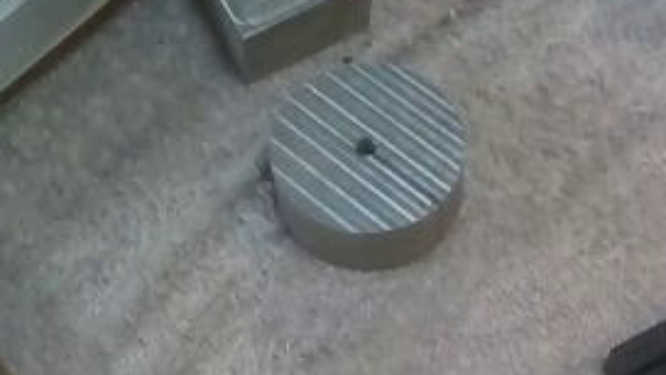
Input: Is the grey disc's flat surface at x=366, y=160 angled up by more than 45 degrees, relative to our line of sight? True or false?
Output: False.
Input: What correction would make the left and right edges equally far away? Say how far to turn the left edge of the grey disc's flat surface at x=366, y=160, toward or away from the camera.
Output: Turn it toward the camera by 2 degrees.
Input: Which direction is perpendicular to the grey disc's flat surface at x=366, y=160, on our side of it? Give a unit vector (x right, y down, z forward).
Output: (-0.04, -0.35, -0.94)
